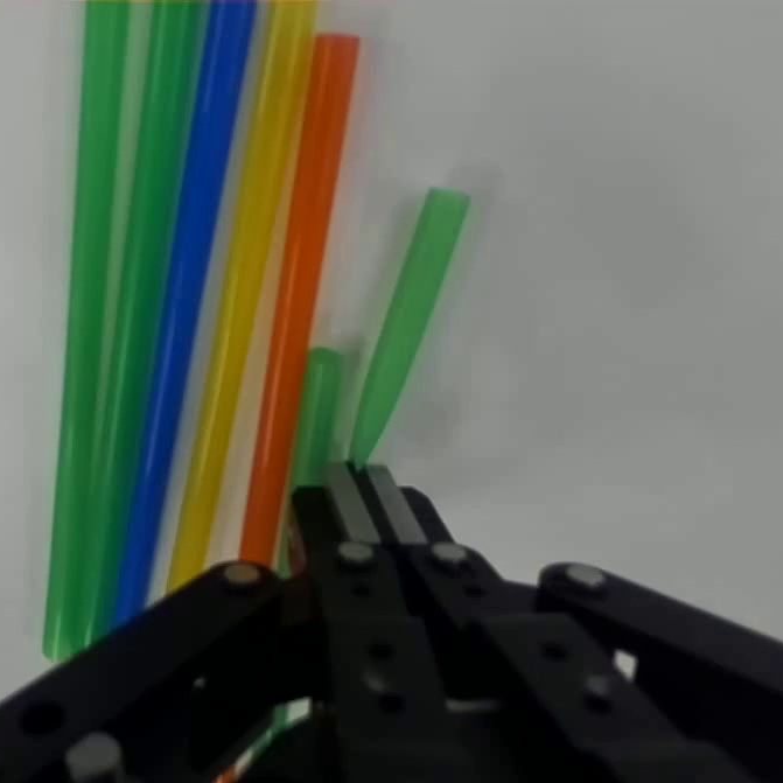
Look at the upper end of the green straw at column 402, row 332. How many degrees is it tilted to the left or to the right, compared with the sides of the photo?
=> 19° right.
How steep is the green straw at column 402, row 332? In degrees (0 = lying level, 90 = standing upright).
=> 0°.
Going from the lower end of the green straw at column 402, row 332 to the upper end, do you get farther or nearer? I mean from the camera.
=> Nearer.
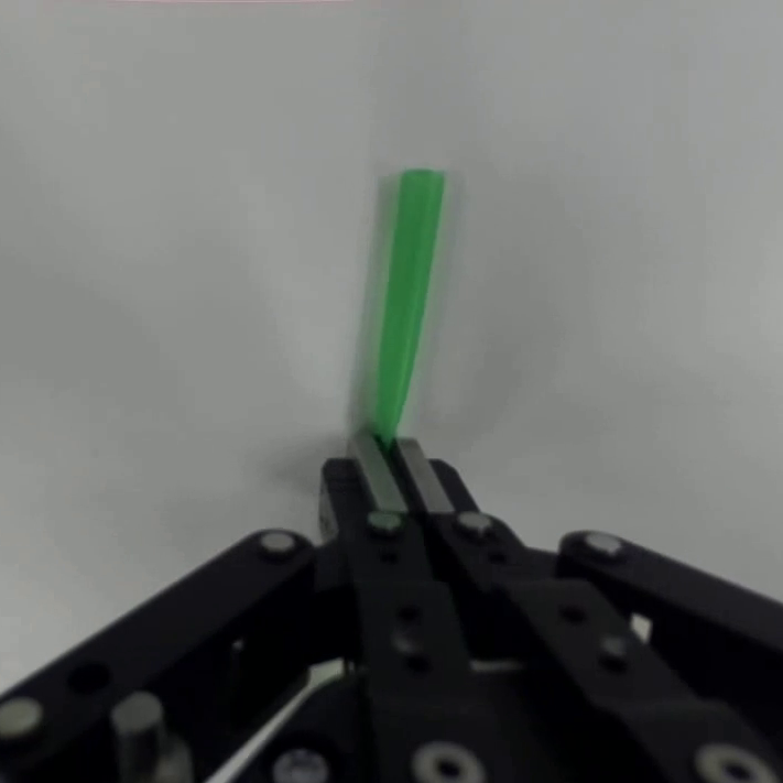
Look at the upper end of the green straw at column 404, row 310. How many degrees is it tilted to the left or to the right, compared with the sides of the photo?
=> 9° right.
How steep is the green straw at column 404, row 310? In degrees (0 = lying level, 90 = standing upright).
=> 1°.
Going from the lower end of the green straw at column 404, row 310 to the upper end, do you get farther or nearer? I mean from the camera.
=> Nearer.
